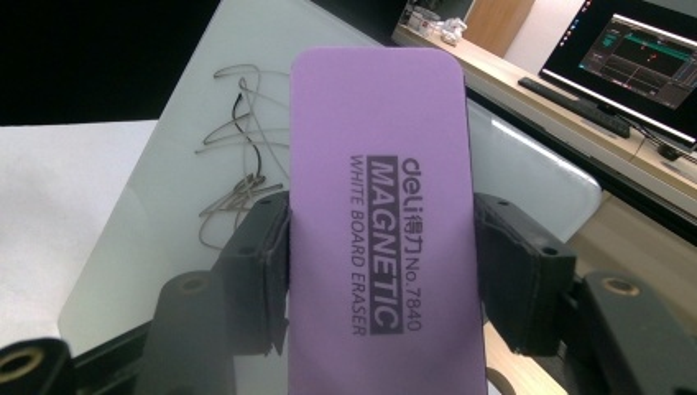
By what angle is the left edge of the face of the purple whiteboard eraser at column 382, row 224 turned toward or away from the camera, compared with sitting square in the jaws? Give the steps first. Normal (right, down, forward): (-0.02, -0.11, -0.99)
Line between the fingertips: (1.00, 0.01, 0.01)
Result: 2° away
